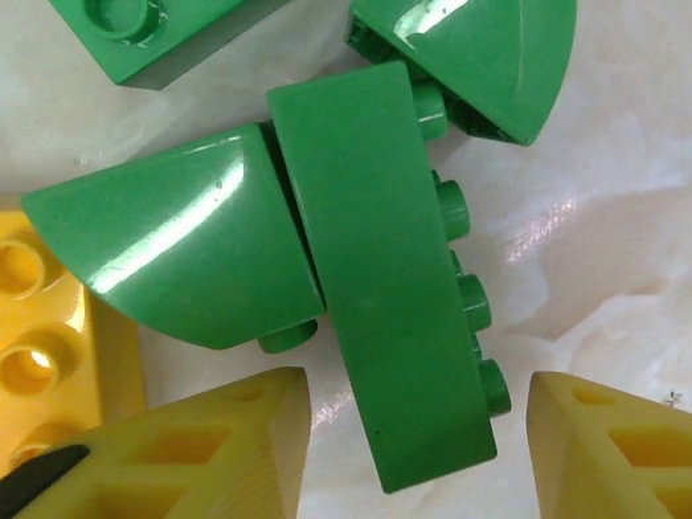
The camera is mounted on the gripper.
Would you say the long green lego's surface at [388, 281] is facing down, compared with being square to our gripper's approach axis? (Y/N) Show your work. Normal (right, down, forward): (0.02, 0.28, -0.96)
Fingers: (0.12, -0.53, 0.84)
Result: N
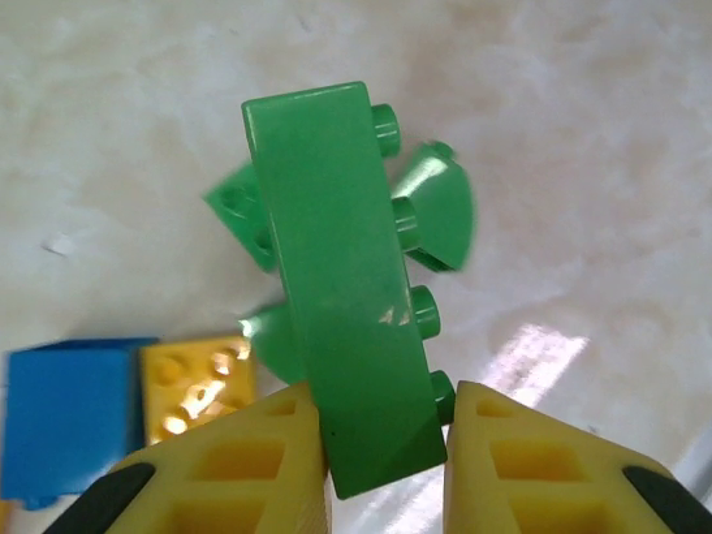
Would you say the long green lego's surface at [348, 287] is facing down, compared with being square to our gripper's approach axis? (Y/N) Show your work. Normal (right, down, forward): (0.11, 0.09, -0.99)
Fingers: (0.05, -0.51, 0.86)
Result: N
